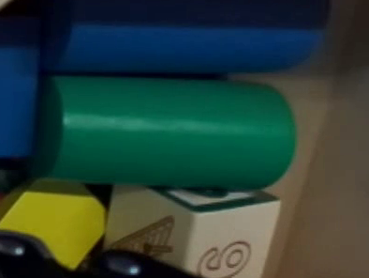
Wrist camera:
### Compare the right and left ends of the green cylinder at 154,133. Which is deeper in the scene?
Right

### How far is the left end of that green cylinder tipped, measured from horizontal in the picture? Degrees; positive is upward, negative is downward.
2

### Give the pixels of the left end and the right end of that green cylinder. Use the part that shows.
34,129 and 295,138

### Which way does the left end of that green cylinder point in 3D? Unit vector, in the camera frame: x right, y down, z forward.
[-0.87, -0.04, -0.49]

